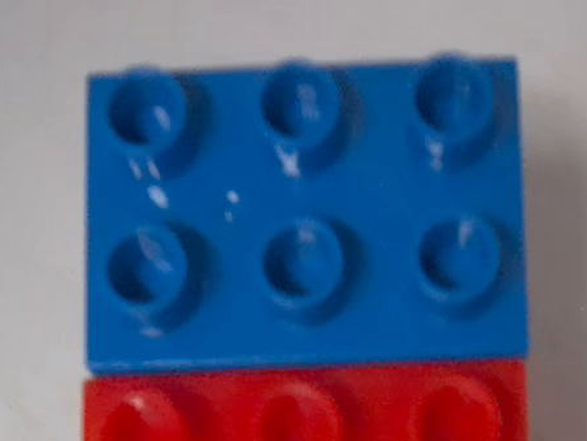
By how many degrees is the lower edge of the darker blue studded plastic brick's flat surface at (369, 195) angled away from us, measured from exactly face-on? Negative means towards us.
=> -26
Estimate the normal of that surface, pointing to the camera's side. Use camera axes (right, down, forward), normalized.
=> [-0.15, -0.42, -0.89]
